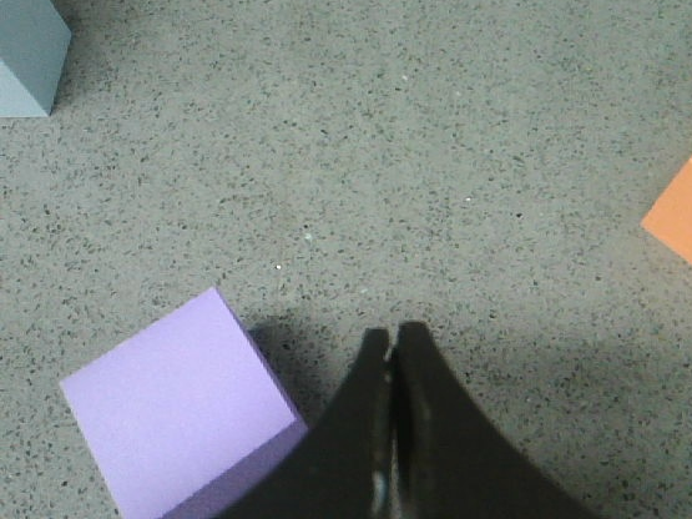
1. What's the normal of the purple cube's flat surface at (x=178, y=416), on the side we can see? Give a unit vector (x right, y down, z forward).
x=-0.06, y=-0.37, z=-0.93
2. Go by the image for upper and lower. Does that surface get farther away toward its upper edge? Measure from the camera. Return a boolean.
True
